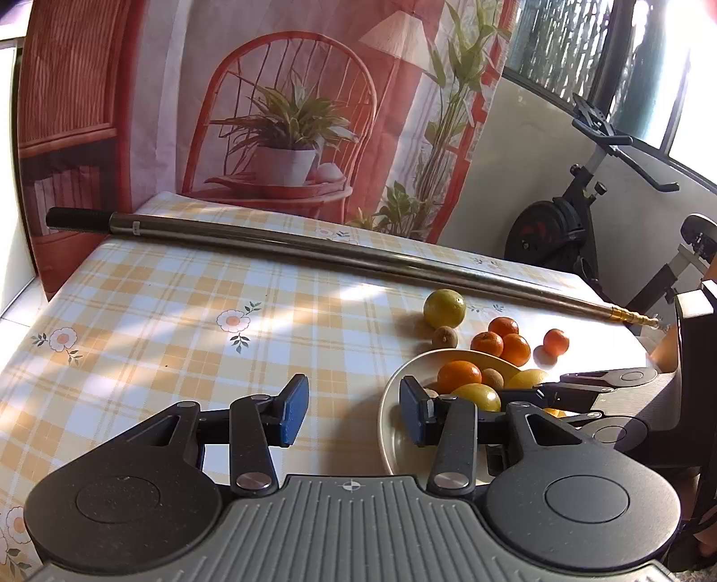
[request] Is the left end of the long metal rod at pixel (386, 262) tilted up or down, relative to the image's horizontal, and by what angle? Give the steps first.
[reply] Ends: left (109, 221); right (657, 327)
Result: Up by 11 degrees
